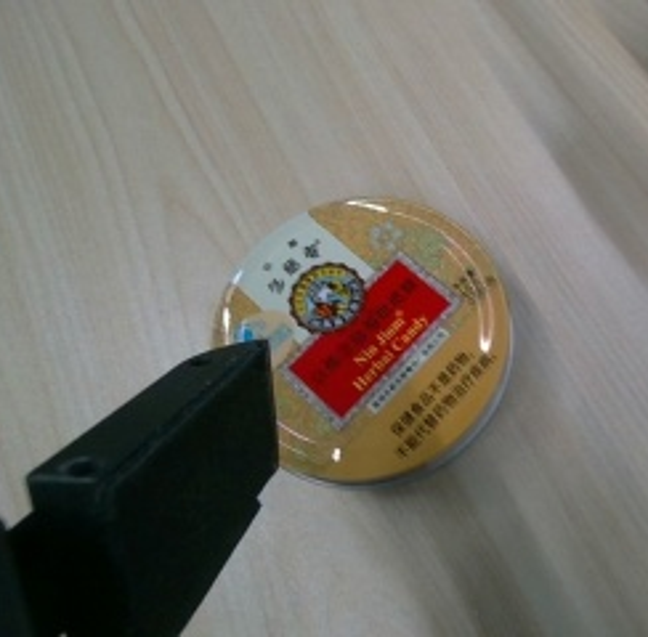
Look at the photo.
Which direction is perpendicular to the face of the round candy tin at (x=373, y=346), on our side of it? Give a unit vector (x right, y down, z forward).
[-0.27, -0.35, -0.90]
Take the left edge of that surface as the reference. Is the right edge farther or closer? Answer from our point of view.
closer
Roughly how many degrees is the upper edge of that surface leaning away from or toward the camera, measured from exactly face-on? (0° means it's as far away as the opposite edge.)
away from the camera by 18°
